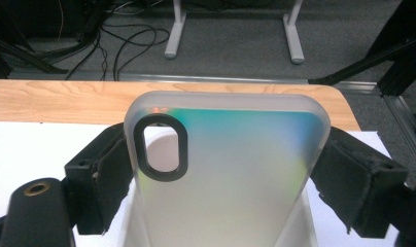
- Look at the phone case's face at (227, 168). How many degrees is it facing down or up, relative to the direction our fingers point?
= Down by 12 degrees
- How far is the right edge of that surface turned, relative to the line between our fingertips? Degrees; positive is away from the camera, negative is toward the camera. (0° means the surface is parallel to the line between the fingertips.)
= -1
